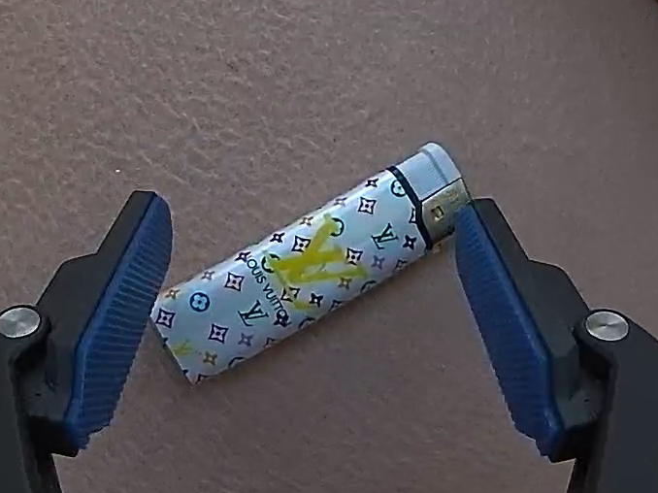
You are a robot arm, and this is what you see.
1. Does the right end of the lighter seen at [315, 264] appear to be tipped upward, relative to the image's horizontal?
yes
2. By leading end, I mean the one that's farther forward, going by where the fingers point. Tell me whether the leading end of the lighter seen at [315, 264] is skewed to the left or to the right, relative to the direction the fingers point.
right
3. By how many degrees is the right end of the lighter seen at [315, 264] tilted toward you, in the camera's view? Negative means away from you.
-6
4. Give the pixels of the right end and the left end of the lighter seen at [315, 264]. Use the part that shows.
[460, 171] and [166, 347]
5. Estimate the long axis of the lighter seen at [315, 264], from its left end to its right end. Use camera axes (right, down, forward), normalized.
x=0.84, y=-0.52, z=0.13
